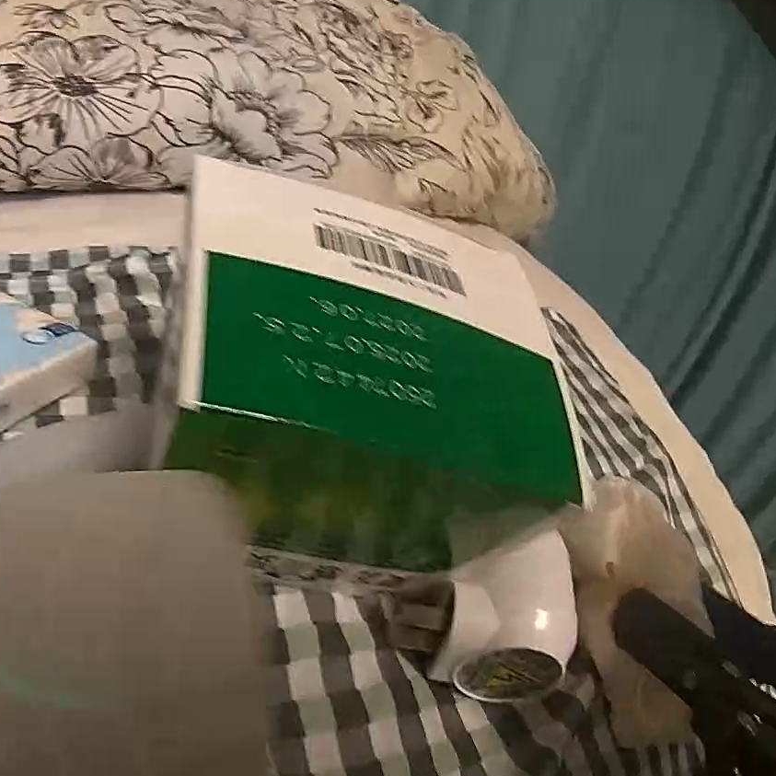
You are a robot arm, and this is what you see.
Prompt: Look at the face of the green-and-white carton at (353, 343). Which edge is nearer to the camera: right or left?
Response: Left

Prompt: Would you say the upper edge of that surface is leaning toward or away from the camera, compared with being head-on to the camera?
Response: Away

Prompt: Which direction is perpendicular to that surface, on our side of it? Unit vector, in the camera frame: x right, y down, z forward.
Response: [0.47, -0.53, -0.70]

